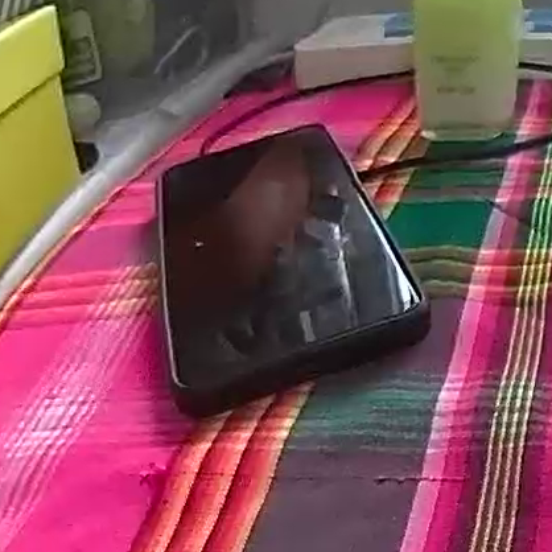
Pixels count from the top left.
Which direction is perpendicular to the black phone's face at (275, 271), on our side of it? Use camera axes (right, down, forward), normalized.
x=-0.22, y=-0.83, z=-0.51
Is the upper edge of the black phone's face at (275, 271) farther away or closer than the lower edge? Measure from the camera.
farther away
